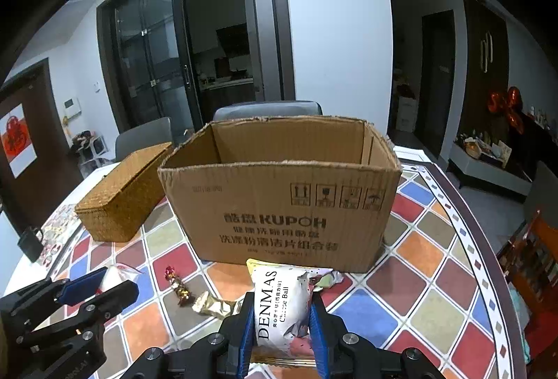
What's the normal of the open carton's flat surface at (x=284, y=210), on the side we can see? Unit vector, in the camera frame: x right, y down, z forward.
[-0.16, 0.58, -0.80]
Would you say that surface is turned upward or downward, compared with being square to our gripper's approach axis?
Down.
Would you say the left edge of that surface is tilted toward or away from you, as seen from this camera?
Away.
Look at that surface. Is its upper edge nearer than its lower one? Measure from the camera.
Yep.
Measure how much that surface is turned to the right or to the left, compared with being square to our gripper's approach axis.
10° left.
